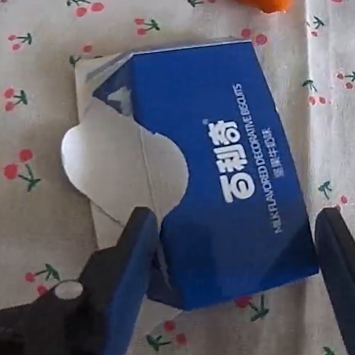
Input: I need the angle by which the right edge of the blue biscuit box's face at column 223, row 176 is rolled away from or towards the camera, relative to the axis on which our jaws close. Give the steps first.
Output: Normal (right, down, forward): x=0.05, y=-0.28, z=-0.96
Line between the fingertips: x=0.99, y=0.02, z=-0.14
Result: 10 degrees away from the camera
